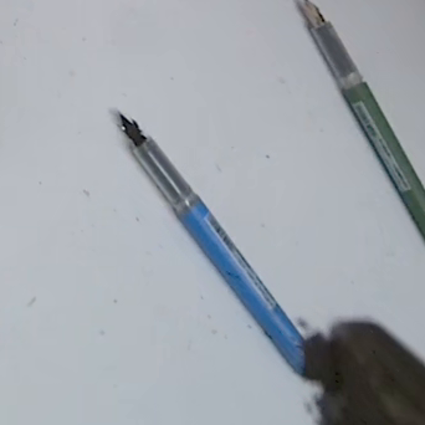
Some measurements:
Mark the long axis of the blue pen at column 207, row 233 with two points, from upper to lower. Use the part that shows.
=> column 119, row 115 and column 310, row 370
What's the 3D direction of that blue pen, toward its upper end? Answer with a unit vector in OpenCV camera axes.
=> [-0.60, -0.76, -0.26]
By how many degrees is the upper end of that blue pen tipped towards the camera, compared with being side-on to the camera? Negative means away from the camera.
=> 16
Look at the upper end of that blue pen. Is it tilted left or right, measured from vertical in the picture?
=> Left.
